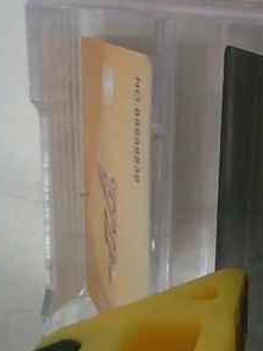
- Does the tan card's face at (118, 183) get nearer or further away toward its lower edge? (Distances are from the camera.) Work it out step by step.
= Normal (right, down, forward): (-0.90, 0.16, -0.41)
Result: further away
